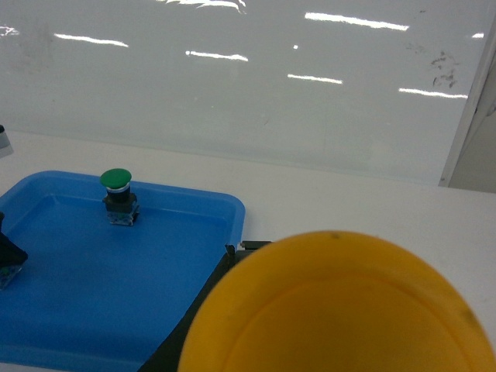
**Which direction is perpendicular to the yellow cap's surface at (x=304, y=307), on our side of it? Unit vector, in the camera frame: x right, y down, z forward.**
x=-0.12, y=-0.67, z=-0.73

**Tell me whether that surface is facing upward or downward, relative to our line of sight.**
up

